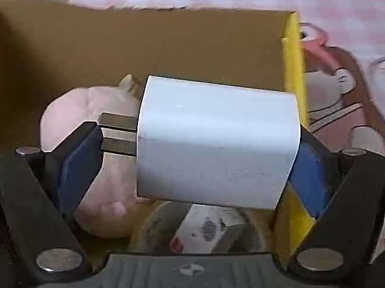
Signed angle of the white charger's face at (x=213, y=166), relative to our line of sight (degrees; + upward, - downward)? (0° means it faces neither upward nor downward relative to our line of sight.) -42
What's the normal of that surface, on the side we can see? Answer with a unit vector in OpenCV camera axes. [-0.10, 0.63, -0.77]
